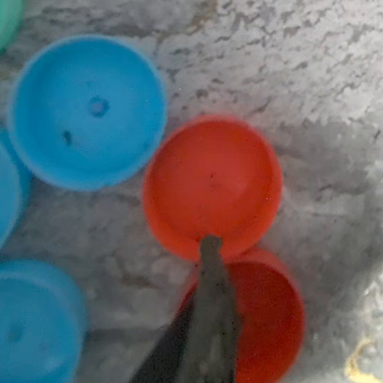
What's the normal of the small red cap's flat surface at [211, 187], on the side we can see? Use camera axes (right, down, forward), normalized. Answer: [-0.08, 0.30, -0.95]
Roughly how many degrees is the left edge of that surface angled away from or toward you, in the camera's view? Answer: 3 degrees away
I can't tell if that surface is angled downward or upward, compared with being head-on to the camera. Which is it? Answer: Down
